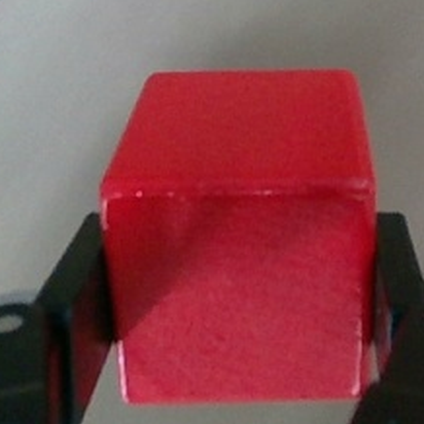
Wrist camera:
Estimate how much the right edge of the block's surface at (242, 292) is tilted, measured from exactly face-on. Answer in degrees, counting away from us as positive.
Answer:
-5
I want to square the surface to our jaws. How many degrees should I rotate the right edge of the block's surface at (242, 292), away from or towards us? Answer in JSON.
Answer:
{"turn": "away", "degrees": 1}
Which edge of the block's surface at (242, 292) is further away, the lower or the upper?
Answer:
the lower edge
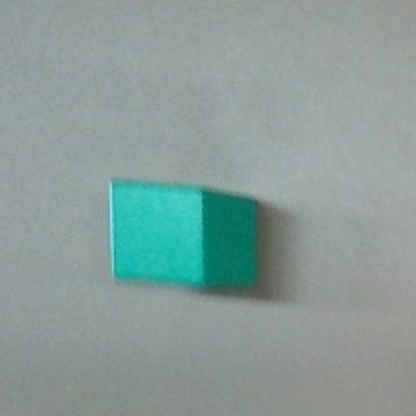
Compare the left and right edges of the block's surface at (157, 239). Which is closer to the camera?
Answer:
the right edge
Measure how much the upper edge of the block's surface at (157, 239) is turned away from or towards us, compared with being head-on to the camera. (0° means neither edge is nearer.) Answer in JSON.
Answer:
{"direction": "away", "degrees": 5}
